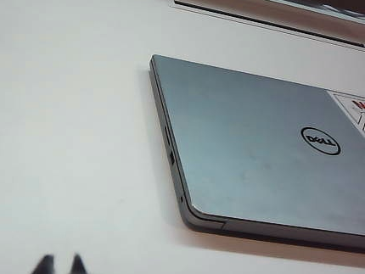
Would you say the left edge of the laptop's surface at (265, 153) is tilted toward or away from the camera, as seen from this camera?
toward the camera

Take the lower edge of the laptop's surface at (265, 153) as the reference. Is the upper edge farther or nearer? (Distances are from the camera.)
farther

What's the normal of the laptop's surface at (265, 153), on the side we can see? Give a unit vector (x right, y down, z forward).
(0.36, -0.72, -0.59)

